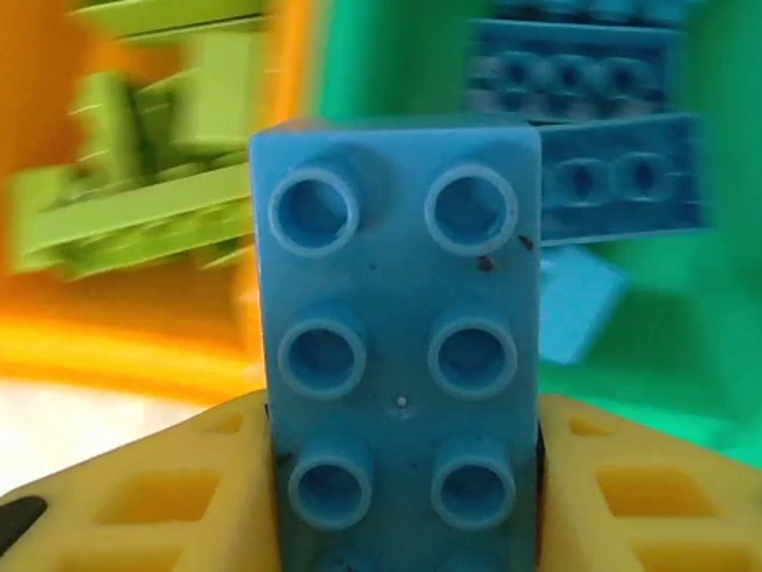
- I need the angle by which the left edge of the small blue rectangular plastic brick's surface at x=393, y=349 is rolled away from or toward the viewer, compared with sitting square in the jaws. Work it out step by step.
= Normal (right, down, forward): (-0.07, 0.29, -0.95)
Line between the fingertips: (1.00, 0.00, -0.04)
Result: away by 2 deg
